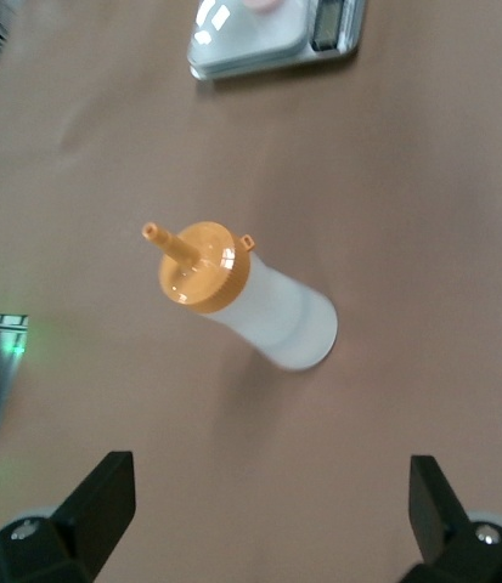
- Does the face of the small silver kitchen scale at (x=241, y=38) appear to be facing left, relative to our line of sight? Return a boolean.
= true
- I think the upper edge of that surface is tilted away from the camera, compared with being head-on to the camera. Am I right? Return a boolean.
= true
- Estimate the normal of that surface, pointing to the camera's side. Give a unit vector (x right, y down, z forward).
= [-0.47, -0.29, -0.83]
